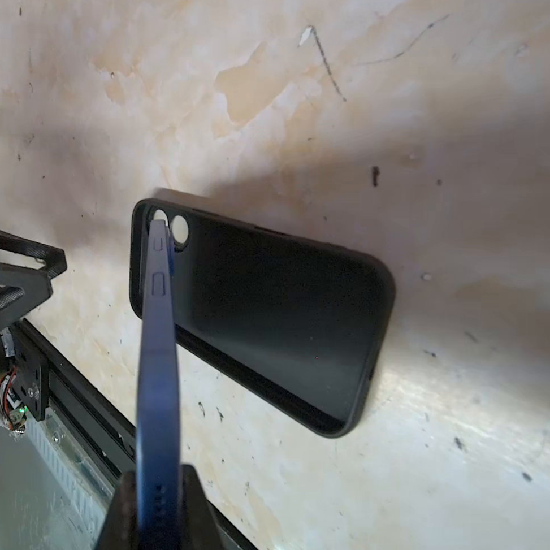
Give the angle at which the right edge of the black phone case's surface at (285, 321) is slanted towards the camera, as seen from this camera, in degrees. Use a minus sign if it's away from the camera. 33
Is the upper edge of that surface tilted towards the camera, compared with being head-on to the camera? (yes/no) yes
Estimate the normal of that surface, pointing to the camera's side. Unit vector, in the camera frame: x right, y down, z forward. [-0.55, 0.14, -0.82]
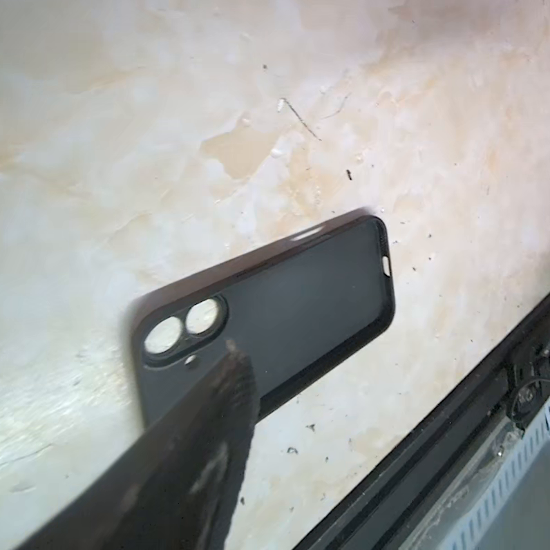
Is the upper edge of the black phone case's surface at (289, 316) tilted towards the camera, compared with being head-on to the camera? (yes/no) yes
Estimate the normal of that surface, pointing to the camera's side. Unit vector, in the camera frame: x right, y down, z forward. [0.51, 0.25, -0.82]
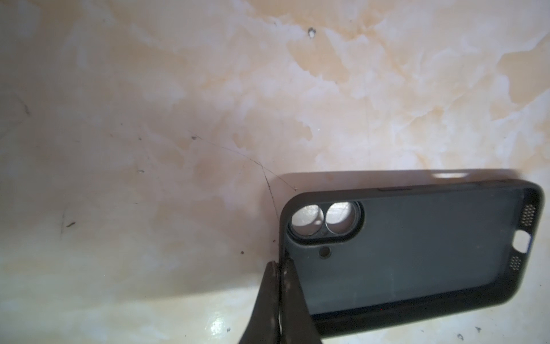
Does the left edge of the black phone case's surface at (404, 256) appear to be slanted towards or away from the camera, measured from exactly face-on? towards
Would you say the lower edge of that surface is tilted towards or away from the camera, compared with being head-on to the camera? away
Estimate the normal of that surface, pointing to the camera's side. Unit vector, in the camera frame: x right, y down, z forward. [0.13, 0.26, -0.96]
